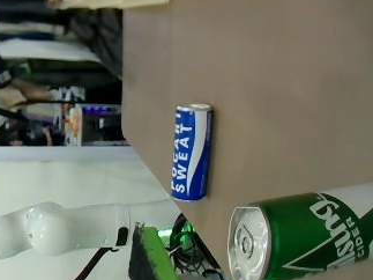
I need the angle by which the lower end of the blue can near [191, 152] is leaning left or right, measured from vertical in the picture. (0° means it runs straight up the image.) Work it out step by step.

Ends: lower [188, 200]; upper [193, 104]
Result: Left by 3 deg

